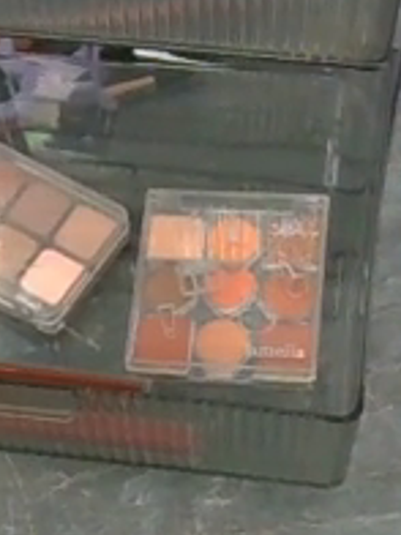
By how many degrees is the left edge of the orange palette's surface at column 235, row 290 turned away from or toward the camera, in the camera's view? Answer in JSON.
{"direction": "away", "degrees": 4}

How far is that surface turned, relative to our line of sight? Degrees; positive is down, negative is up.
-34

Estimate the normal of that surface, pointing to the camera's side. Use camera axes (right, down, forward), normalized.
(-0.08, -0.57, -0.82)

